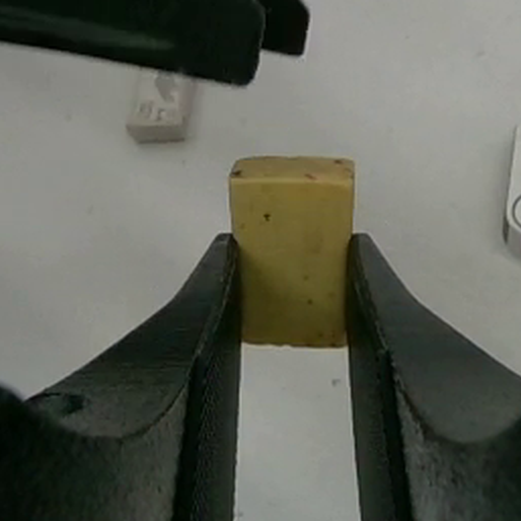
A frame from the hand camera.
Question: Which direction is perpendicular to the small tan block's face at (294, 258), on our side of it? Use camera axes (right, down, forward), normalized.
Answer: x=-0.03, y=0.38, z=-0.93

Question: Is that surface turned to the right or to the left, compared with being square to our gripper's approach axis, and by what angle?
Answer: right by 2°

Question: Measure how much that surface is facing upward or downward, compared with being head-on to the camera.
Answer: down by 22°

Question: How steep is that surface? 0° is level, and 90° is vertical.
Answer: 46°

